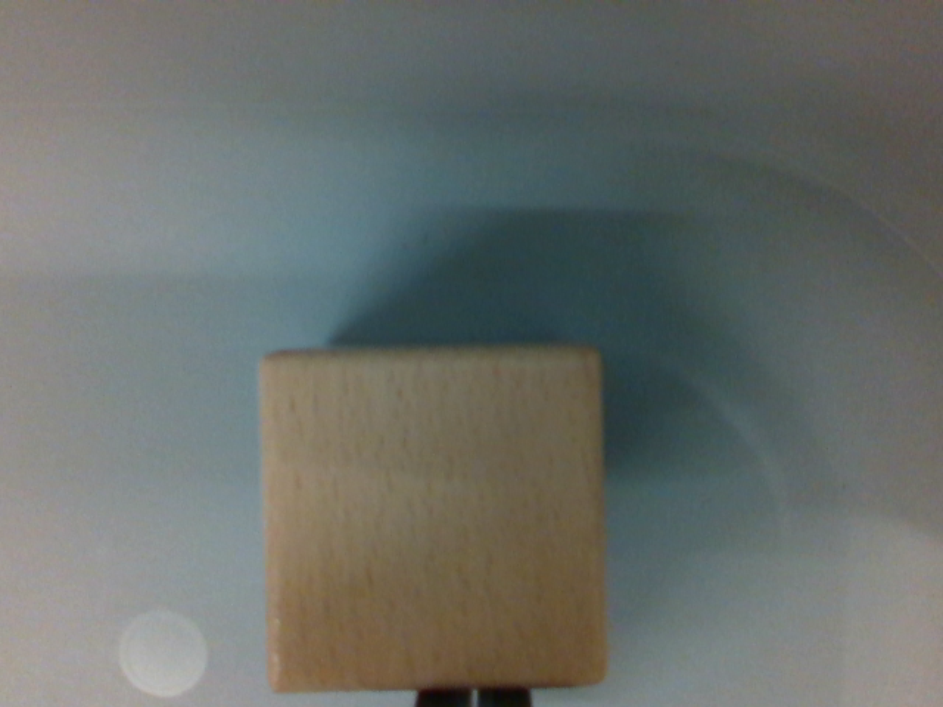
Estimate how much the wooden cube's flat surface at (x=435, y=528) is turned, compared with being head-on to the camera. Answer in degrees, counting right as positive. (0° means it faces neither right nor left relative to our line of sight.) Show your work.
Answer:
Normal (right, down, forward): (0.00, 0.00, -1.00)
Result: -2
